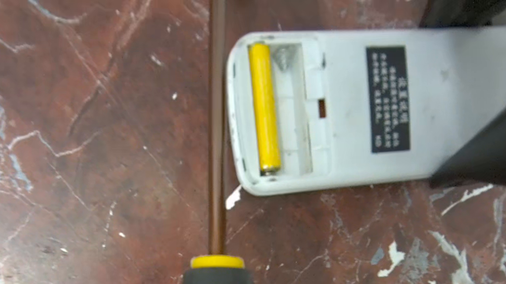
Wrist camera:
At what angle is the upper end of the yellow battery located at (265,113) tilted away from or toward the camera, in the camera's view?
18 degrees away from the camera
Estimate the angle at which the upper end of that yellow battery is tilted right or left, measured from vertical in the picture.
5 degrees left
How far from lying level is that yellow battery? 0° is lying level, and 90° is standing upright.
4 degrees
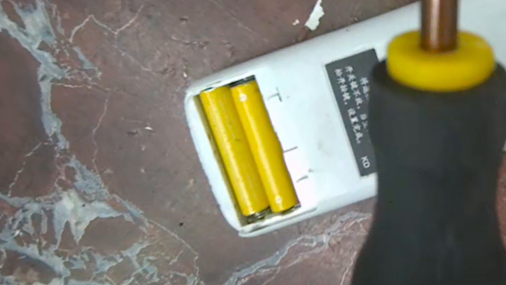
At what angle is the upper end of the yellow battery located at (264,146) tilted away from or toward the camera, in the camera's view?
7 degrees toward the camera
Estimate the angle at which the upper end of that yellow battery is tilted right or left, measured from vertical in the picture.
20 degrees left
